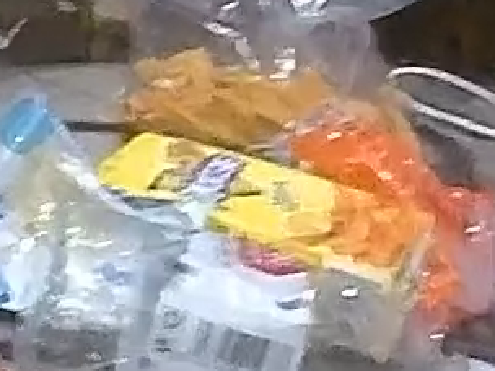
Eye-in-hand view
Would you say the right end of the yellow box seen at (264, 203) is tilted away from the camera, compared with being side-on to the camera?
no

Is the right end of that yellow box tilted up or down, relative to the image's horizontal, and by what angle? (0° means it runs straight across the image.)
20° down

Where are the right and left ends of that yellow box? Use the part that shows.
(422, 265) and (103, 148)

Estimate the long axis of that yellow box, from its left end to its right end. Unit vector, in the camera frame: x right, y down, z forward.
x=0.87, y=0.27, z=-0.41

